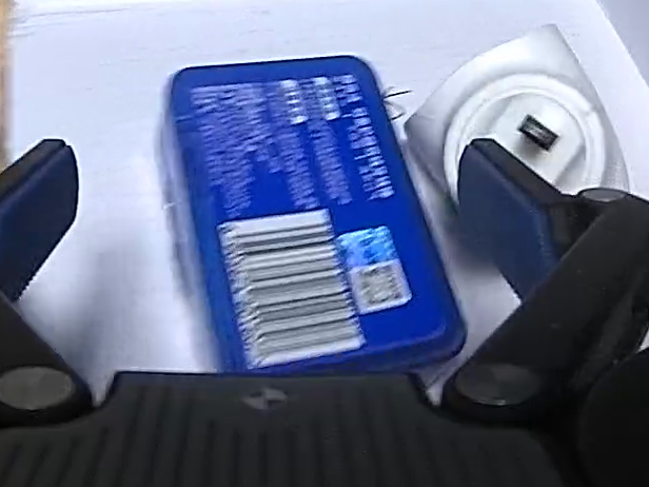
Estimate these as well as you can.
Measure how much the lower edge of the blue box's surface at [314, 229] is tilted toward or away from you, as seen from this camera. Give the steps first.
Normal (right, down, forward): (0.19, -0.40, -0.90)
Result: Toward by 25°.
